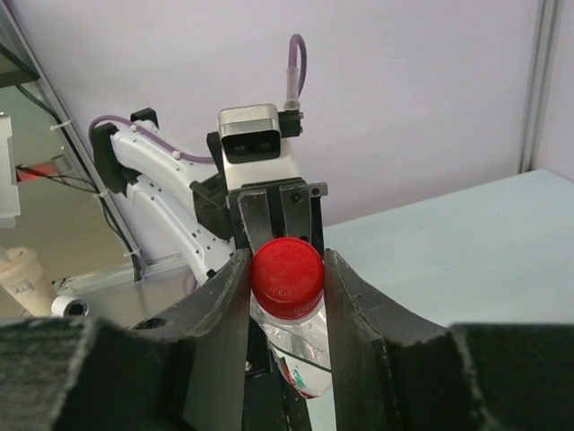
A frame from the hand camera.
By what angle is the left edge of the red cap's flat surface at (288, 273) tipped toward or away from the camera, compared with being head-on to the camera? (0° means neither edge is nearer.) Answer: 0°.
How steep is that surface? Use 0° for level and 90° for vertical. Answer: 40°.
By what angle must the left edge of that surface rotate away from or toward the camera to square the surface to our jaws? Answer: Turn it 1° away from the camera.
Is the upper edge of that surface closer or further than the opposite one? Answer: Further.
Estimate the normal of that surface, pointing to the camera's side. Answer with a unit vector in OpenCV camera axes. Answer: [0.00, -0.36, -0.93]
